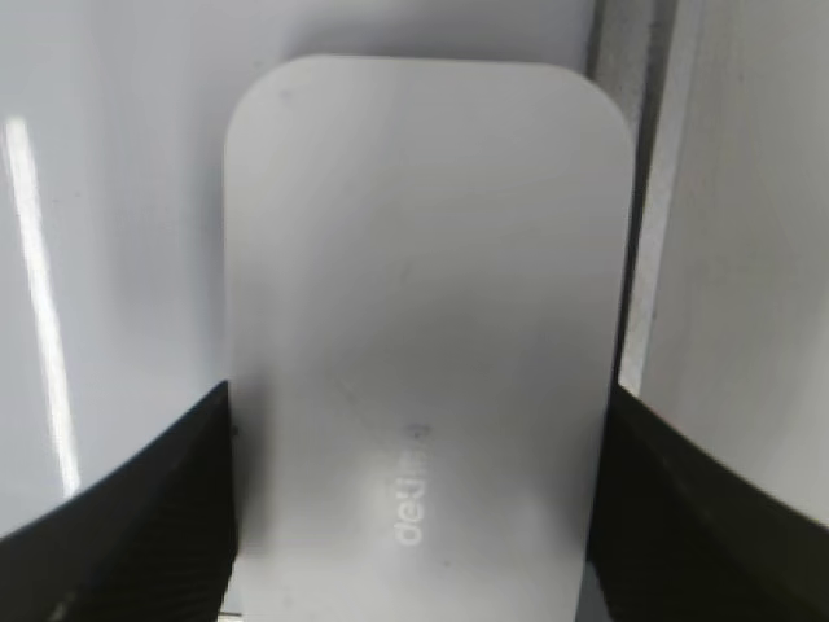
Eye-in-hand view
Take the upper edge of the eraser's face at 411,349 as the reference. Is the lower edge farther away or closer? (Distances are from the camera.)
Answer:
Farther away.
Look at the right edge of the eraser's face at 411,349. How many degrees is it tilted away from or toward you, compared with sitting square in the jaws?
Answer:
2° toward.
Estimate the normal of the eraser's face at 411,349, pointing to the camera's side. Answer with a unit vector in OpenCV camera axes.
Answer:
[-0.01, 0.26, -0.96]
